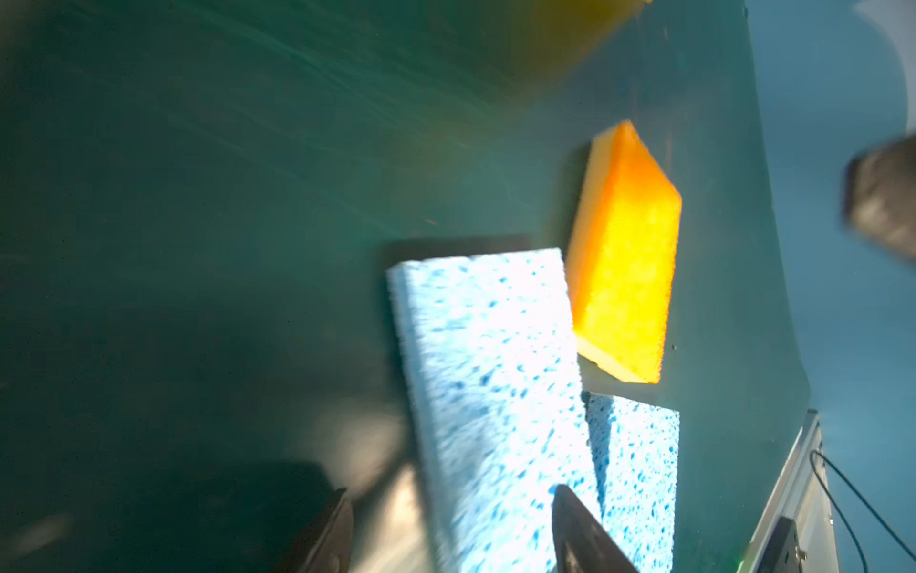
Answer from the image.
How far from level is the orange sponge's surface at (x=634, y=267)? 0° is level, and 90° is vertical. 2°.
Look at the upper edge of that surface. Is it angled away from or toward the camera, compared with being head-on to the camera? Away.
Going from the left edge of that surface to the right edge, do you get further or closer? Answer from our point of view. Further.
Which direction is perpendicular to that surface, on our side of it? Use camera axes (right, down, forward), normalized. [0.53, -0.11, -0.84]
